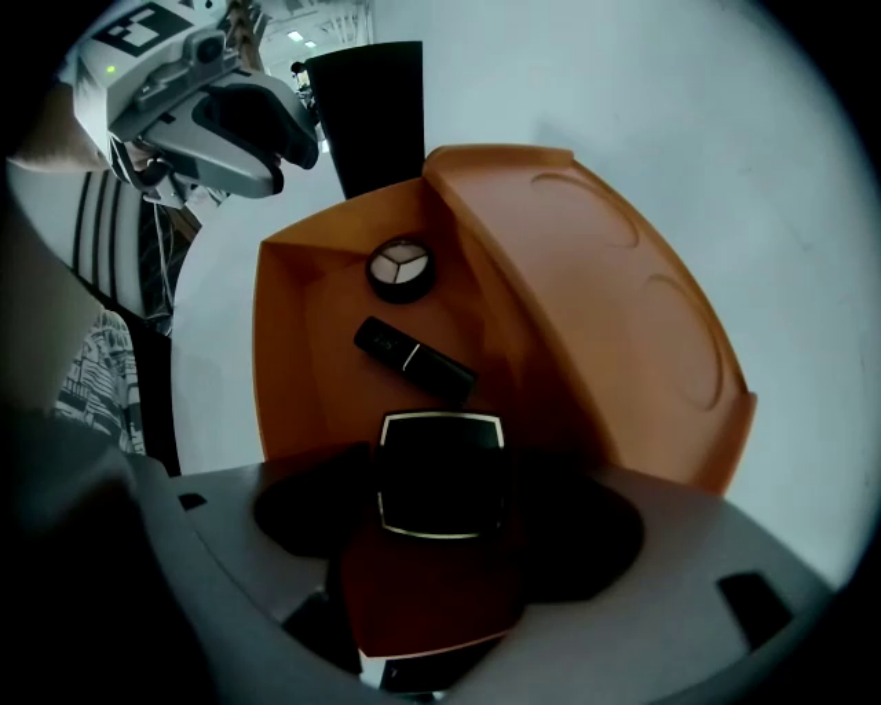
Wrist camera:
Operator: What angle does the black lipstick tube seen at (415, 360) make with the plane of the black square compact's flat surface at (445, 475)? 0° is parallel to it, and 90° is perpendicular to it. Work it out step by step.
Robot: Ends: left (358, 328); right (471, 392)
Axis, right to left (right, down, forward): x=-0.86, y=-0.46, z=0.21
Other normal: x=-0.08, y=-0.43, z=-0.90
Result: 5 deg
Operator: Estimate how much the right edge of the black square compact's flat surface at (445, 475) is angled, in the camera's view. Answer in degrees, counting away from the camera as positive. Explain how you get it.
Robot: Normal (right, down, forward): x=-0.08, y=-0.43, z=-0.90
Result: -3
